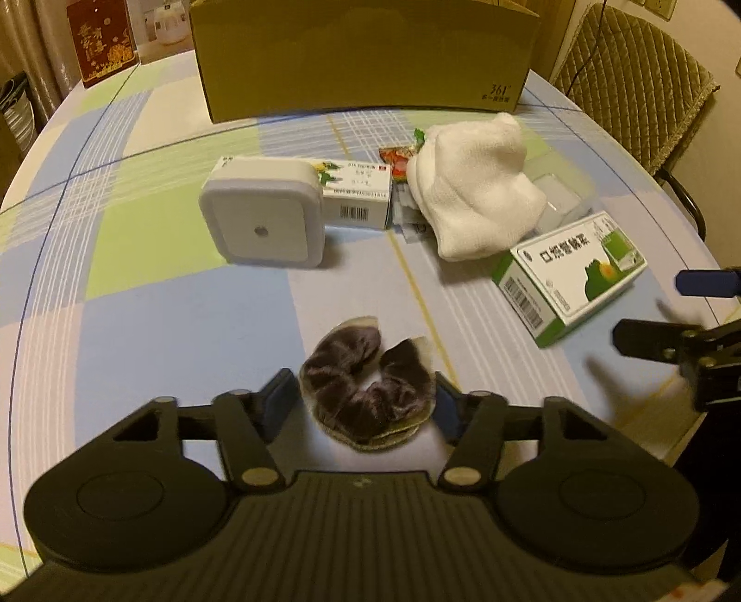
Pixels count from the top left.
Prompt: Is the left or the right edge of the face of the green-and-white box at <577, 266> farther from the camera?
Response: Right.

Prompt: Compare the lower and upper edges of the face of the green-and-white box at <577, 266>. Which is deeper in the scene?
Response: Upper.

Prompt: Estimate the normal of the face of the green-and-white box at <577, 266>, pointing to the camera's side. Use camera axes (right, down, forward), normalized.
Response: [0.07, -0.50, -0.86]

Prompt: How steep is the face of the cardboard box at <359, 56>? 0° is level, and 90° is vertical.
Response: 88 degrees.

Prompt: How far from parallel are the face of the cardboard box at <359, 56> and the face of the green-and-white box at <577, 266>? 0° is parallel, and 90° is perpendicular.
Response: 87 degrees.

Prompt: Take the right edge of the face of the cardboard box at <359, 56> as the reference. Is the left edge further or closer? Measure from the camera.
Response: Closer.

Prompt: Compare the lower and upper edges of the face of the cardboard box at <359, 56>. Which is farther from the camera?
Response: Lower.

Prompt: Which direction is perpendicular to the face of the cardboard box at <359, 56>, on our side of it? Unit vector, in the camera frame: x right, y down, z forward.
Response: [0.20, 0.88, -0.44]

